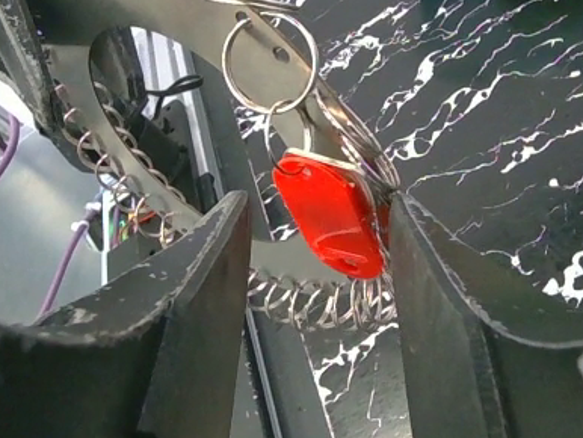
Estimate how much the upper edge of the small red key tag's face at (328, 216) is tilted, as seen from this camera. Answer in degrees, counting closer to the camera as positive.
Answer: 47
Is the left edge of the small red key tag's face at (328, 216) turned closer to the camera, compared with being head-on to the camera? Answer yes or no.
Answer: no
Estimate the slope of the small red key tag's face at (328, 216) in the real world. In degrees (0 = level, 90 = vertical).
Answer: 72 degrees
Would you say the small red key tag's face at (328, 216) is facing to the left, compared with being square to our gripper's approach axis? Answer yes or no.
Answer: yes
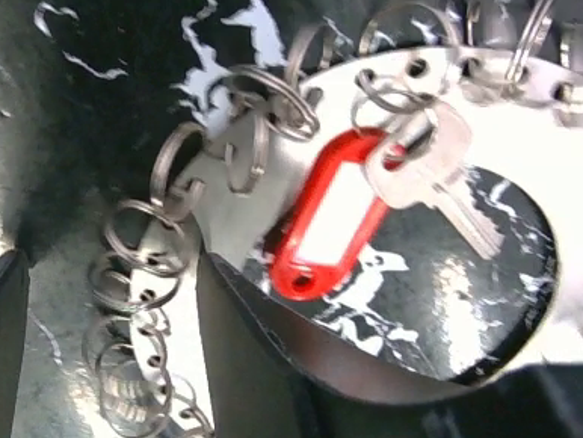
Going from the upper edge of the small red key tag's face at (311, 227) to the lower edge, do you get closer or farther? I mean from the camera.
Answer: farther
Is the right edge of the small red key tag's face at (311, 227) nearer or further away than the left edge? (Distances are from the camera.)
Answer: further away
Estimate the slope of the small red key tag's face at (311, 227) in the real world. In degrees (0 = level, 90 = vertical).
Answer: 8 degrees
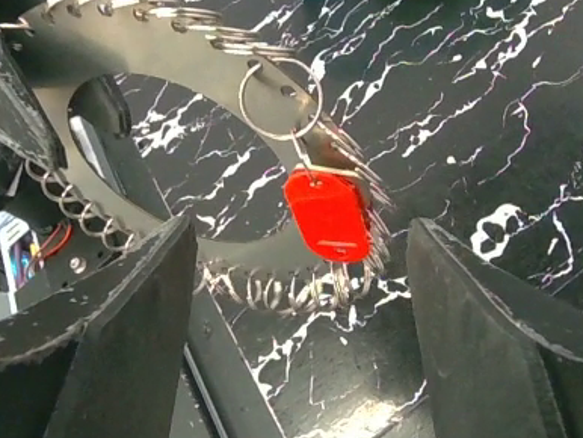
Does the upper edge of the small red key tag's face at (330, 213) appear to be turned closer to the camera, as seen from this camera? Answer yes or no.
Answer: yes
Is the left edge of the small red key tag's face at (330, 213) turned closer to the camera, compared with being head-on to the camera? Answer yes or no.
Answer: no
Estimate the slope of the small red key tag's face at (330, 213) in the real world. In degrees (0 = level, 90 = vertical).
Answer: 73 degrees
